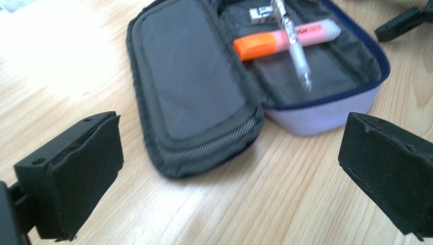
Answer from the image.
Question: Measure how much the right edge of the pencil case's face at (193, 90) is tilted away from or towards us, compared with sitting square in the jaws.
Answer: towards by 15°

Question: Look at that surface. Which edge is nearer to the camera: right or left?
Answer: right

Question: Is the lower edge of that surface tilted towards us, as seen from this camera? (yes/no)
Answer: yes

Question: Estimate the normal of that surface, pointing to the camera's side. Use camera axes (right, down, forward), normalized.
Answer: x=-0.26, y=-0.39, z=-0.88

